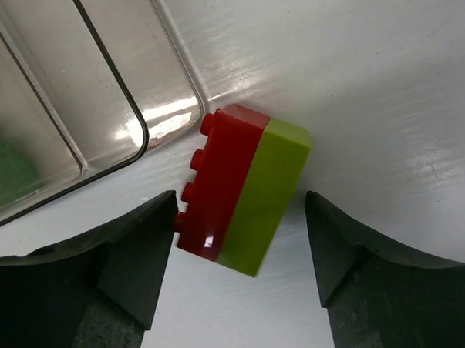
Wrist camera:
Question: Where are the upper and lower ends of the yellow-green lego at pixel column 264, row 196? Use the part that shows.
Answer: column 292, row 124 and column 234, row 270

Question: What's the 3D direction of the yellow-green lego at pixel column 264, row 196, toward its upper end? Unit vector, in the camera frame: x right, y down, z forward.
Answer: (0.31, -0.89, -0.34)

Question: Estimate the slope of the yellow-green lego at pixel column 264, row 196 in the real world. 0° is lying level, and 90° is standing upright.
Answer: 2 degrees.

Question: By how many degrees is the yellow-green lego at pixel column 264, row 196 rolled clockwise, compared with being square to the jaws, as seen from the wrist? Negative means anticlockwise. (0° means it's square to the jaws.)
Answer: 23

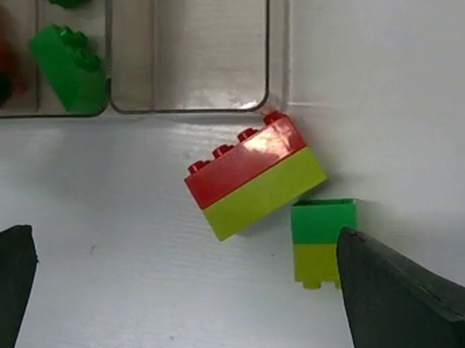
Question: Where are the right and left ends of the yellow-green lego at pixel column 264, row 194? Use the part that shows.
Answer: column 318, row 163 and column 210, row 225

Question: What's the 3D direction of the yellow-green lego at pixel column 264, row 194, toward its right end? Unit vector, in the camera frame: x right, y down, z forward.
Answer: (0.84, -0.50, -0.22)

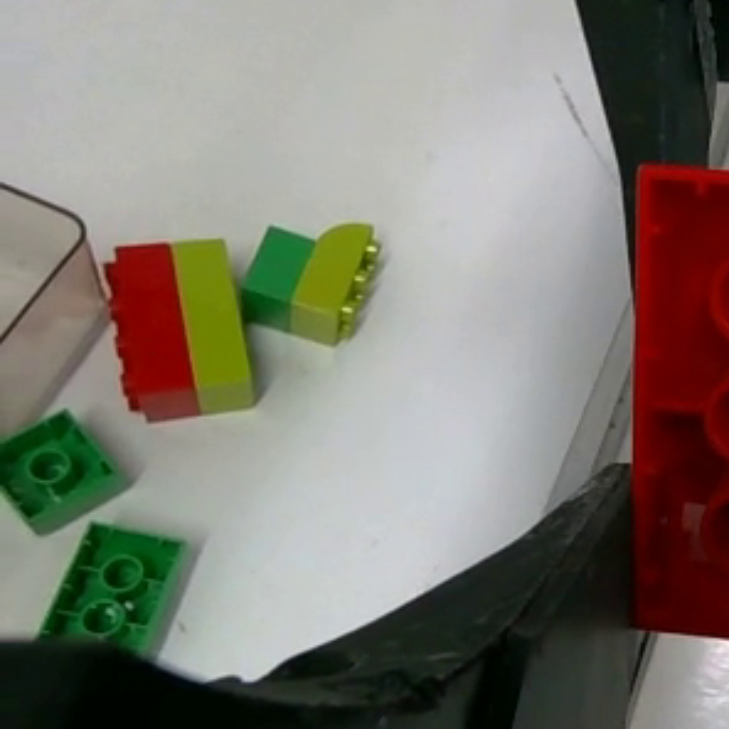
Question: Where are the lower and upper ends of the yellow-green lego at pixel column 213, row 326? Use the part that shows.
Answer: column 228, row 411 and column 197, row 240

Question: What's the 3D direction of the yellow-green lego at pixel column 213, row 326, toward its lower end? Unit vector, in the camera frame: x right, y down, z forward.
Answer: (0.18, 0.91, -0.36)

